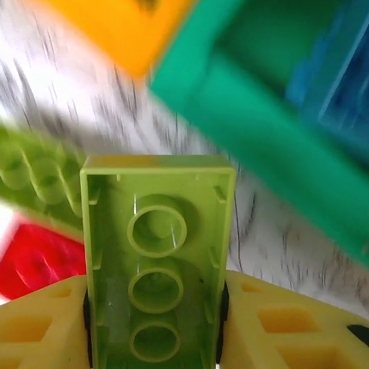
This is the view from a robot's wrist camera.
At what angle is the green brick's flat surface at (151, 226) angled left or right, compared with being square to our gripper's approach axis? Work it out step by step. Normal (right, down, forward): (0.13, 0.30, -0.94)
Fingers: (-0.10, -0.48, 0.87)
Result: 2 degrees right
